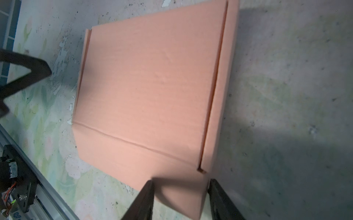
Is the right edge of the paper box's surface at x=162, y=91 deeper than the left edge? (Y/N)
N
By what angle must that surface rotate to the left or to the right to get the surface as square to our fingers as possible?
turn it right by 29 degrees
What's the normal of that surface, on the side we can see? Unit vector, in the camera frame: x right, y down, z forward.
[-0.43, -0.11, -0.89]
